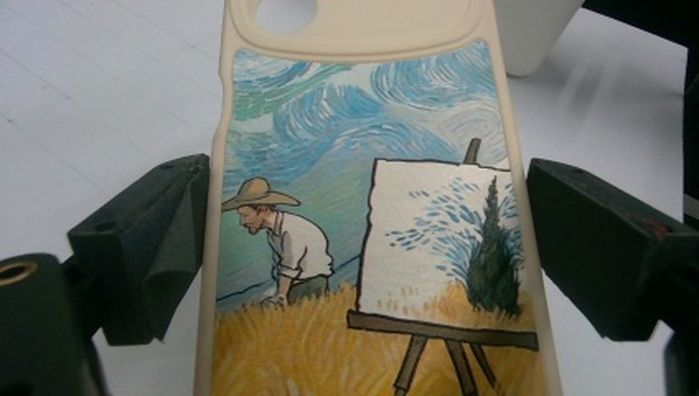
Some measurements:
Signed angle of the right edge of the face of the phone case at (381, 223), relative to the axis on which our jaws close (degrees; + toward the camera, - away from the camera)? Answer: 0
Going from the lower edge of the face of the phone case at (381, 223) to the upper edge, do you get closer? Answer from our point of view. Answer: No
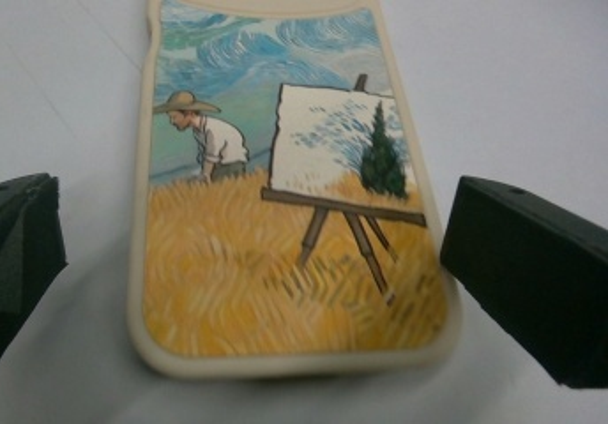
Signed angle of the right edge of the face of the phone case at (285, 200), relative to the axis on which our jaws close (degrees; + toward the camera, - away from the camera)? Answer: -3
